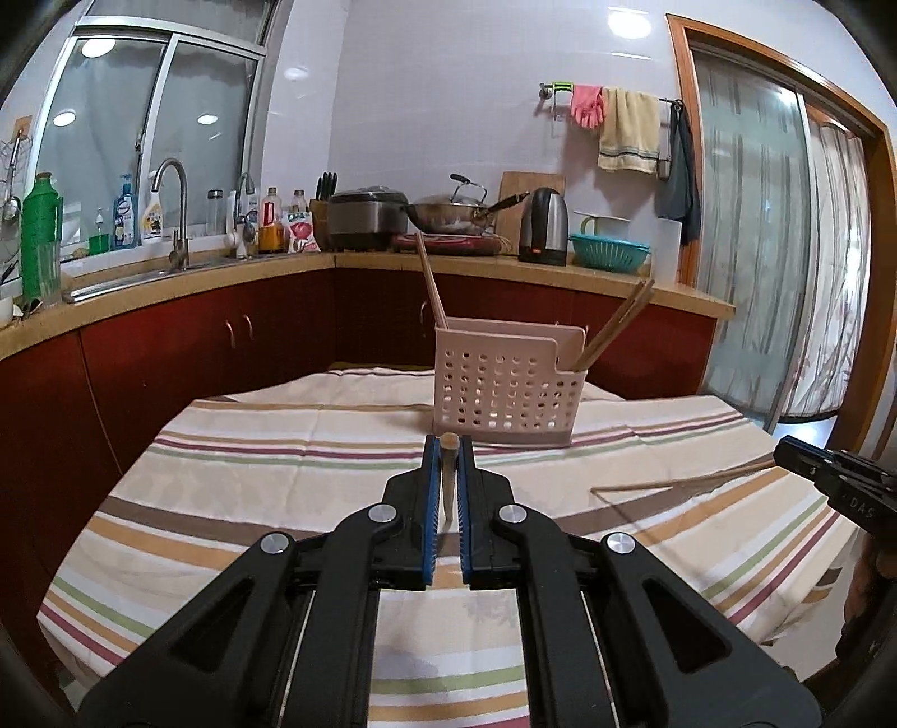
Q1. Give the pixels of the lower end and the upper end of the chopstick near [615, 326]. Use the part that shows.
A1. [574, 372] and [653, 279]

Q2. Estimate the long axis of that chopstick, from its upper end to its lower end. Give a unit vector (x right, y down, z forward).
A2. [-0.34, 0.62, 0.70]

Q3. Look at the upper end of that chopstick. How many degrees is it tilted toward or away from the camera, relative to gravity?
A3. 15° toward the camera

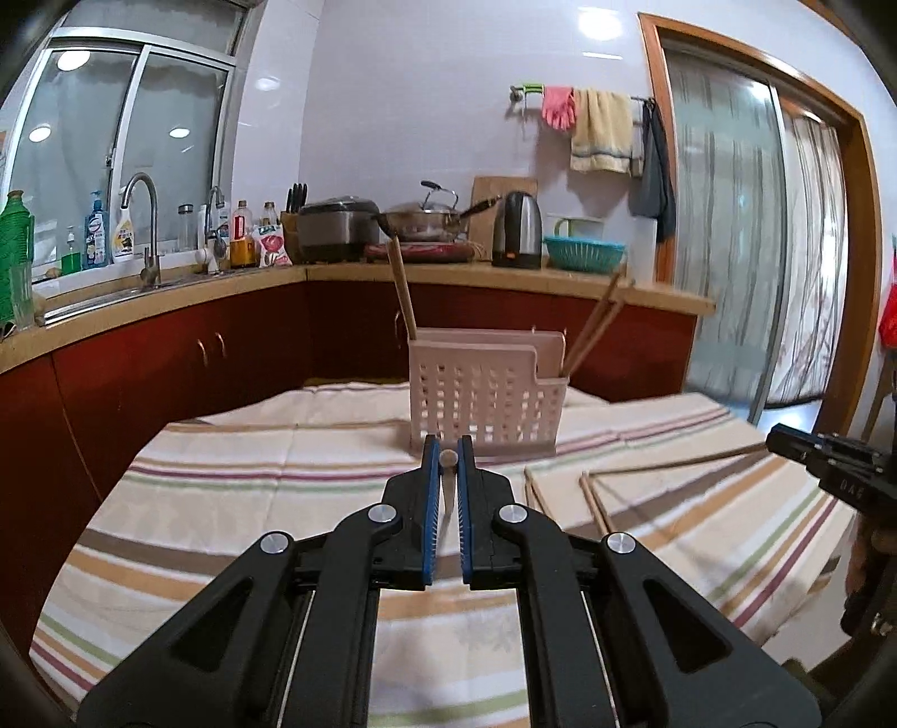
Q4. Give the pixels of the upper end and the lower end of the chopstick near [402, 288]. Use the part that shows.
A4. [390, 237] and [414, 340]

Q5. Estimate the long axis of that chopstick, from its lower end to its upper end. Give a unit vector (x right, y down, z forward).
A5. [-0.18, -0.88, -0.43]

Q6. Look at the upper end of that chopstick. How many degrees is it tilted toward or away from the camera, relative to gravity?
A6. 5° toward the camera

